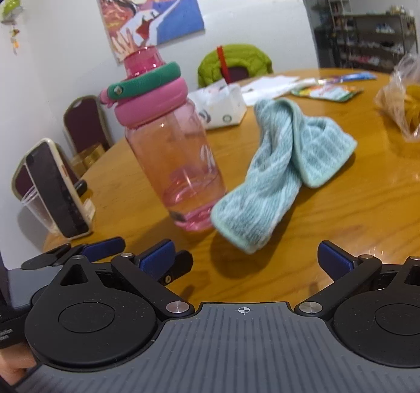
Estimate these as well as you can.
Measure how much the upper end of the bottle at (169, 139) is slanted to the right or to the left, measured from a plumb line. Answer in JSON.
{"direction": "right", "degrees": 2}
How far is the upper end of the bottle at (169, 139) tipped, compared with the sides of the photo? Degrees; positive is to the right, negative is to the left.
-23
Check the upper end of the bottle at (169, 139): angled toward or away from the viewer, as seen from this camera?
Toward.
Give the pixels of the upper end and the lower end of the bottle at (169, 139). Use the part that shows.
(136, 50) and (210, 227)
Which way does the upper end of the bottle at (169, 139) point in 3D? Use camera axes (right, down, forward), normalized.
x=-0.32, y=-0.76, z=-0.56
